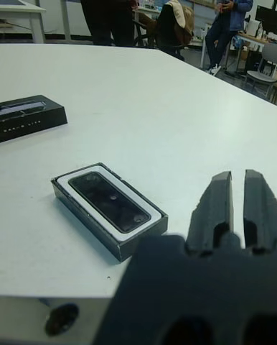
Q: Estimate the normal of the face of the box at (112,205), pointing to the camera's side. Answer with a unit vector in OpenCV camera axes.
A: (-0.01, -0.81, -0.59)
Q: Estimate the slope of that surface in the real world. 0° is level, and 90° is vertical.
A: 1°
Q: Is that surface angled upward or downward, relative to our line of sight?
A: up
